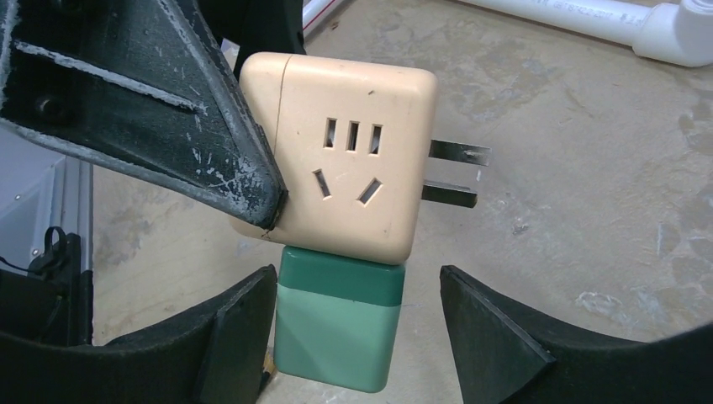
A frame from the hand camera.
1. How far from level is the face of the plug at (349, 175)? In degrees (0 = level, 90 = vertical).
38 degrees
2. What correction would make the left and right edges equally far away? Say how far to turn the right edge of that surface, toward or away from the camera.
turn it 11 degrees away from the camera
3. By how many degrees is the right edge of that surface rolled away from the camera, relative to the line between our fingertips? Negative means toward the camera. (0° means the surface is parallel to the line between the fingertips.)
-9
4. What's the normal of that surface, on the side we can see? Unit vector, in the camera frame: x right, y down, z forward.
x=-0.18, y=0.12, z=-0.98
